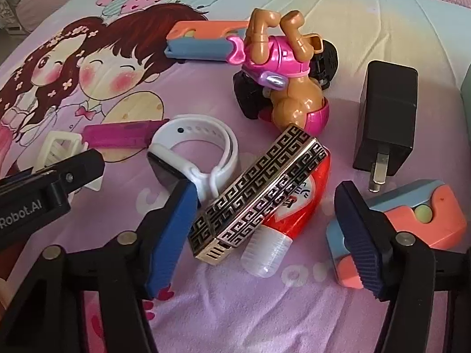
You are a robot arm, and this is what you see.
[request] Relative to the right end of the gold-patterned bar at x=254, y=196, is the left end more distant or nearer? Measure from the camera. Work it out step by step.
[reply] Ends: left x=192, y=253; right x=314, y=137
Axis, right to left (right, down, forward): x=-0.71, y=0.69, z=0.12
Result: more distant
